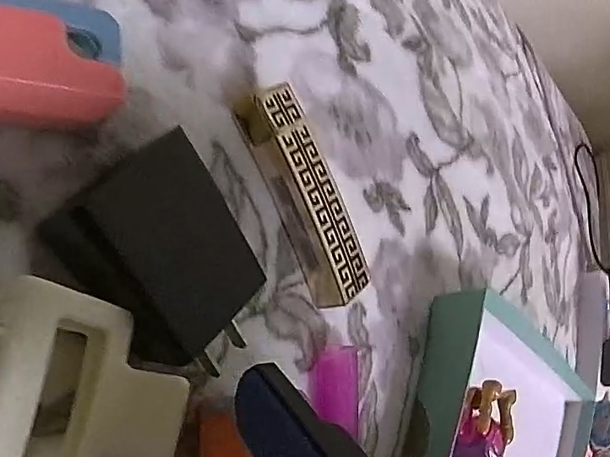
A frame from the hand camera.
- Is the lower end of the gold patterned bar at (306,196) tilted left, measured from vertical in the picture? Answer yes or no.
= no
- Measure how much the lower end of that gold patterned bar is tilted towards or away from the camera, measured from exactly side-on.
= 6° away from the camera
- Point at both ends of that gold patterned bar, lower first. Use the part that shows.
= (347,303) and (257,91)
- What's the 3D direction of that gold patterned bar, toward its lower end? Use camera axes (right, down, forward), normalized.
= (0.39, 0.91, 0.16)
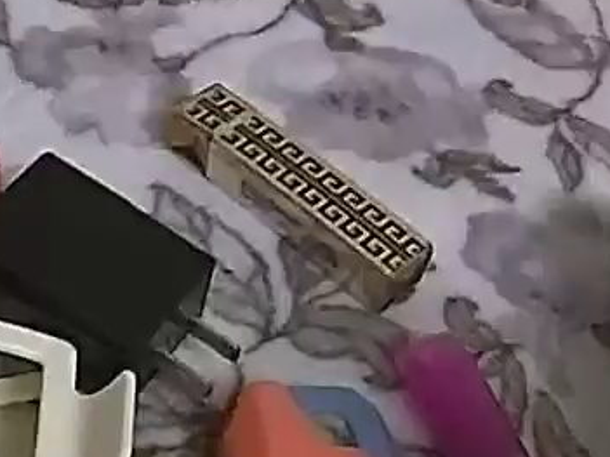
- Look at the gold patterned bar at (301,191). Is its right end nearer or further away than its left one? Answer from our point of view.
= nearer
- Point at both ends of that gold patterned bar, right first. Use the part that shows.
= (415,289) and (182,98)
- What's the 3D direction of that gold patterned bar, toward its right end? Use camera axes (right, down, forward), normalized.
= (0.72, 0.60, -0.36)
